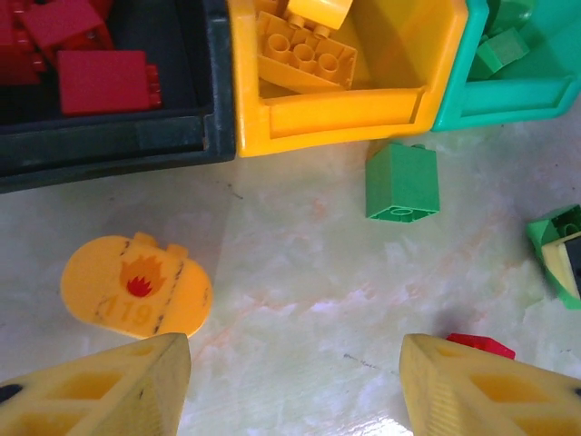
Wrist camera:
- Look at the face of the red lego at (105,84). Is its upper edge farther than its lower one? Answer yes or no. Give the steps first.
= Normal (right, down, forward): x=0.25, y=-0.23, z=-0.94
Result: yes
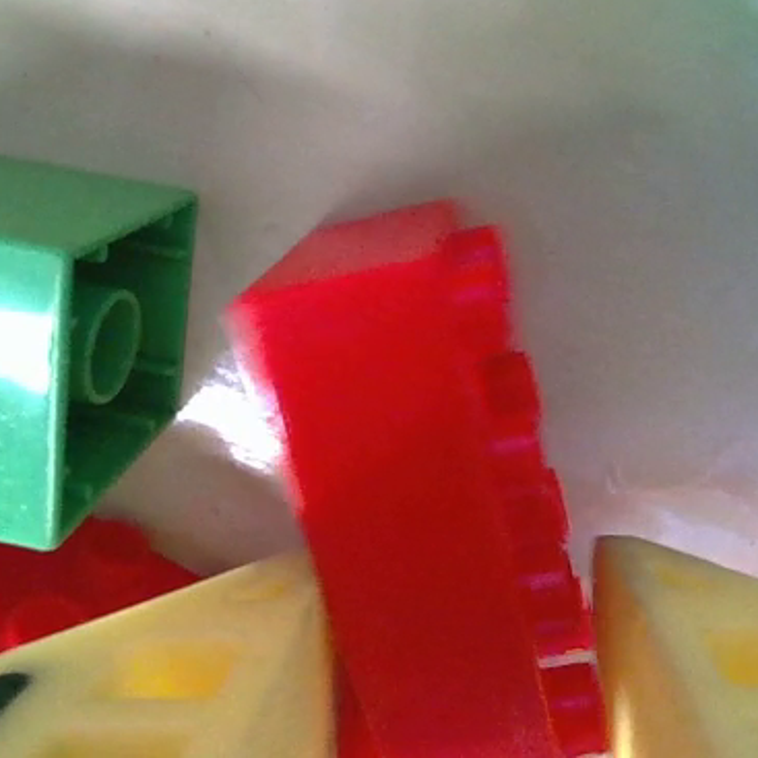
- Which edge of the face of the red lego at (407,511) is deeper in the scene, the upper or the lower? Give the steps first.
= Normal (right, down, forward): x=-0.11, y=0.39, z=-0.92
Result: the lower edge
